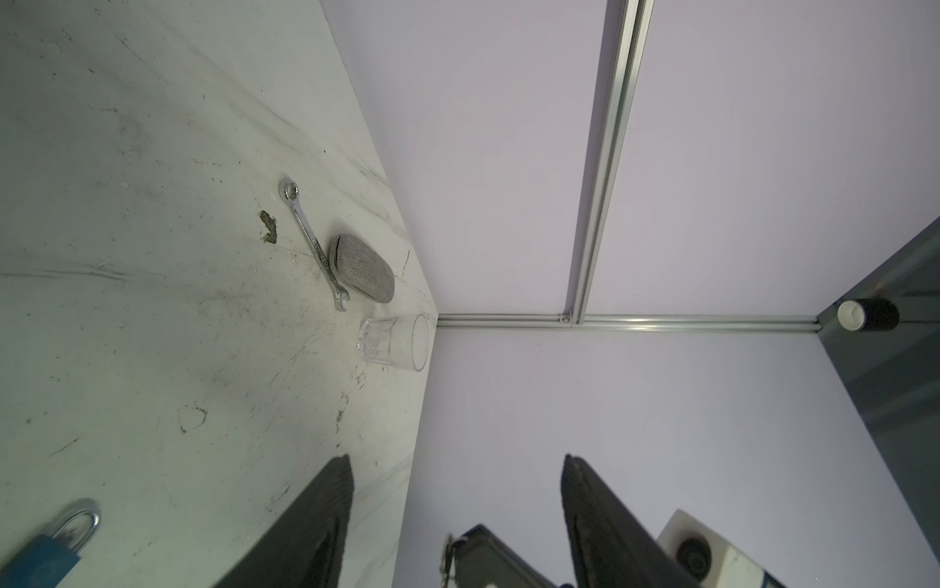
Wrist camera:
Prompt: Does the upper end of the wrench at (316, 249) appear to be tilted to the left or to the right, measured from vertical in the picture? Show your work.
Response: Ends: upper (282, 181); lower (347, 309)
Result: To the left

